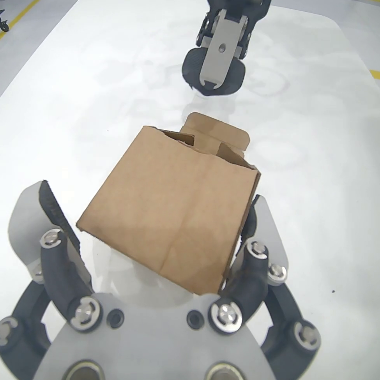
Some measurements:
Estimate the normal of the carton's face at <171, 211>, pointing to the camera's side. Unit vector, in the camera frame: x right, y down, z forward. x=0.15, y=-0.44, z=-0.89
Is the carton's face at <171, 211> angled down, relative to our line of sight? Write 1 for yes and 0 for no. 0
